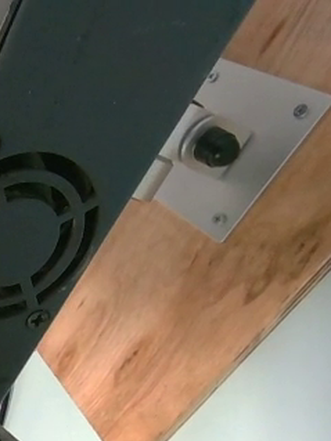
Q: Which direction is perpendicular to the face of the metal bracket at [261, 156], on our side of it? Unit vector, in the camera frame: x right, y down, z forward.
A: (-0.57, -0.24, -0.78)
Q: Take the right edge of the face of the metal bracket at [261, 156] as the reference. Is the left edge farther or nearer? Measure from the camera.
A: Farther
